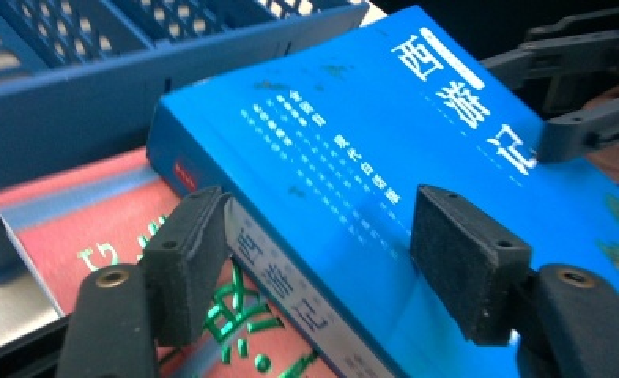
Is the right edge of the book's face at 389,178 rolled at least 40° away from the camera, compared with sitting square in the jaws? No
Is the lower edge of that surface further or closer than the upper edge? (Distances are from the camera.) Closer
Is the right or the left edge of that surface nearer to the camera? Left
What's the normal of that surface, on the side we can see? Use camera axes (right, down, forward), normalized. (0.38, -0.48, -0.79)
